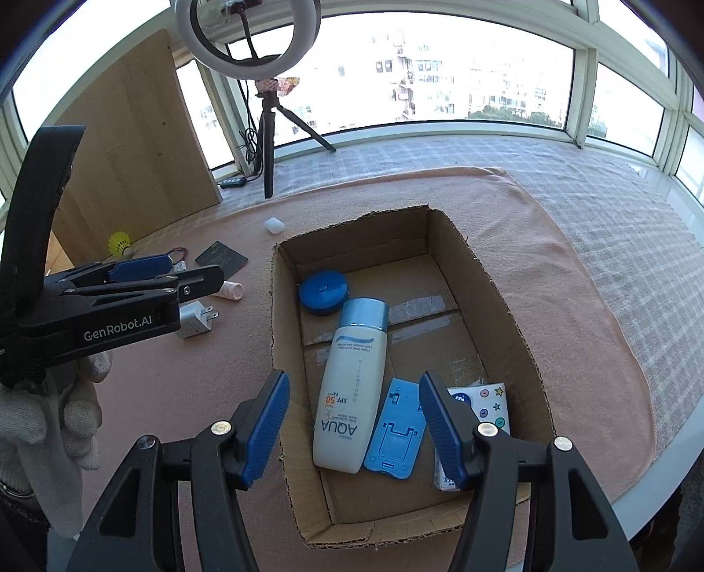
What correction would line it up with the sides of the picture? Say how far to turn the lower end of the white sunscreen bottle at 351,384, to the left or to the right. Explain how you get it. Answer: Ends: lower 332,469; upper 369,298
Result: Turn it 12° right.
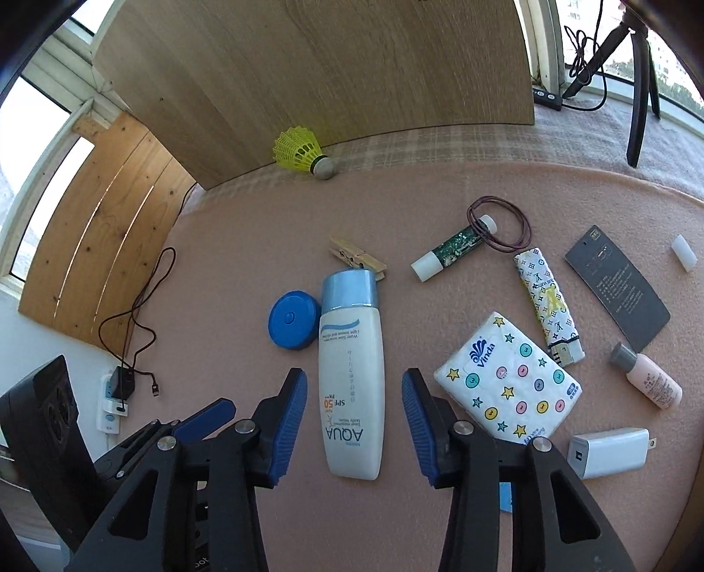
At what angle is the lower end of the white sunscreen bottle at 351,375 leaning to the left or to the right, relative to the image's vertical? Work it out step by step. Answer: Ends: lower 355,481; upper 347,268
Result: 2° right.
